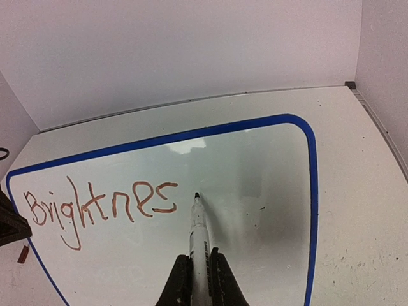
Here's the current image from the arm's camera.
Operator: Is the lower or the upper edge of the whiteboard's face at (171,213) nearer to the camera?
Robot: Upper
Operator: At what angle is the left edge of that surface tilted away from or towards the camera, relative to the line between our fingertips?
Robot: 5 degrees away
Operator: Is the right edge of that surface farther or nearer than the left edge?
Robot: Nearer
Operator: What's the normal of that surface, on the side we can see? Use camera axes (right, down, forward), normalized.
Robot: [-0.07, 0.23, -0.97]
